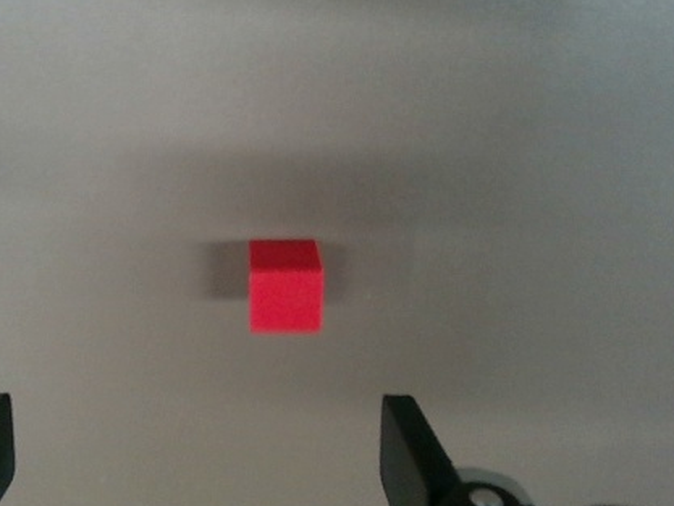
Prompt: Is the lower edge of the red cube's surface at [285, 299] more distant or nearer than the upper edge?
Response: More distant.

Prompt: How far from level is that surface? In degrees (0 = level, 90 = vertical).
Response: 5°.

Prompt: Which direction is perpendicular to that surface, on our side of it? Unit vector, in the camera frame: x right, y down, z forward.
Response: [0.10, 0.37, -0.92]

